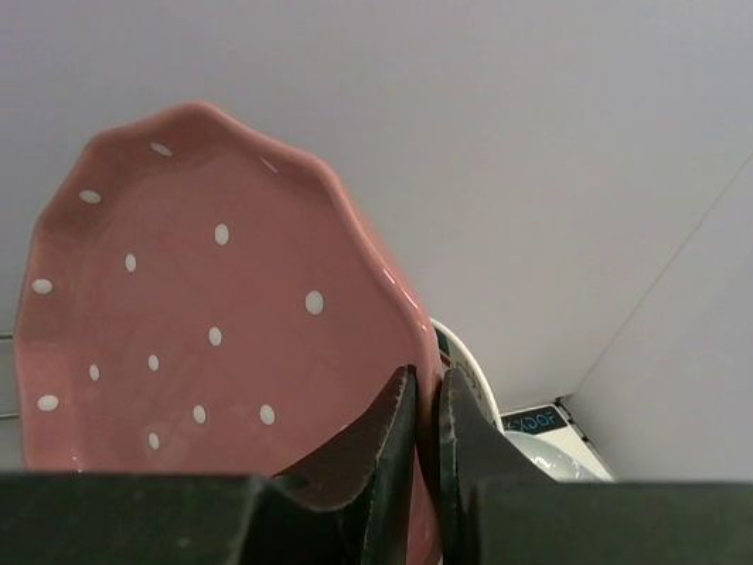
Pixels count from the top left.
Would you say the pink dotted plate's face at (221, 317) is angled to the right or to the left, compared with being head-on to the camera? to the left
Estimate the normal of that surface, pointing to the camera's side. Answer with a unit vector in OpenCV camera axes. (-0.56, 0.04, -0.83)
